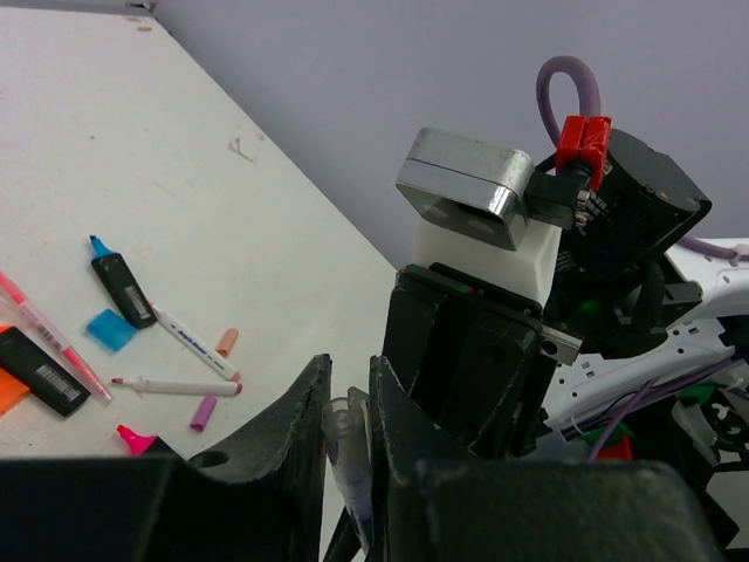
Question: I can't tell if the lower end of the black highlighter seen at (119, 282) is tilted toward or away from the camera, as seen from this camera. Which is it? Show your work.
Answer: Ends: lower (146, 327); upper (91, 236)
Axis, upper to lower (right, down, forward): [0.56, 0.83, -0.10]
Result: toward

